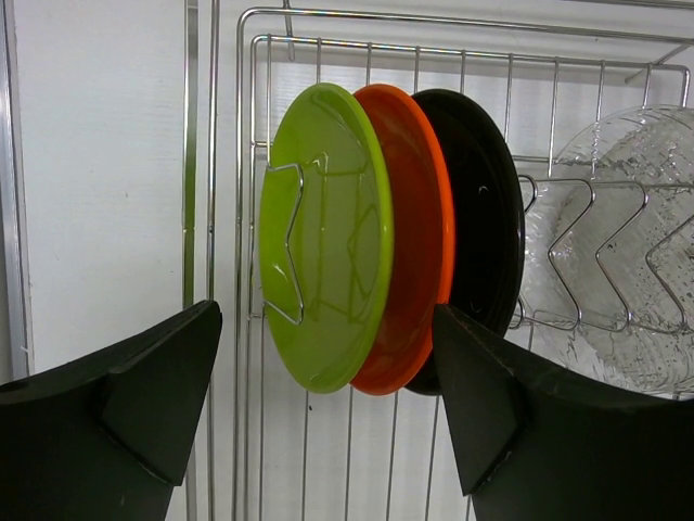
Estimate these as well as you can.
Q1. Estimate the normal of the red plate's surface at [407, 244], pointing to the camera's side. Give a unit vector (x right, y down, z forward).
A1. (-0.86, 0.01, -0.50)

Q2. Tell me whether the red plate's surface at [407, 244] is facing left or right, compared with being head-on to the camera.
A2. left

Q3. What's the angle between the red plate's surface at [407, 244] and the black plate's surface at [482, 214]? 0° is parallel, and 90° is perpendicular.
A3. 8°

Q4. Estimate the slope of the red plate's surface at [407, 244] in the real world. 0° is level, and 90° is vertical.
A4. 64°

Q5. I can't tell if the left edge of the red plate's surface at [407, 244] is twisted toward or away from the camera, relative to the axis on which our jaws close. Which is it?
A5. away

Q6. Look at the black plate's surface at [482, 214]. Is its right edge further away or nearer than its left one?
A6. nearer

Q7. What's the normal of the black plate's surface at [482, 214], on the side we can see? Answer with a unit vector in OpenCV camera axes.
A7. (-0.79, 0.00, -0.62)

